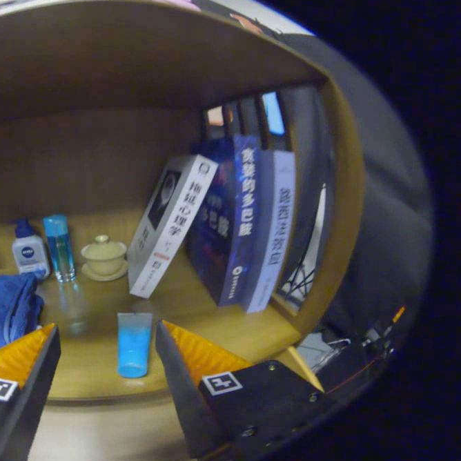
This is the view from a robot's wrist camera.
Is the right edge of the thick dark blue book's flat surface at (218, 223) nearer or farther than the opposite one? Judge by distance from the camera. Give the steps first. Normal (right, down, forward): [-0.87, 0.06, -0.49]
Result: nearer
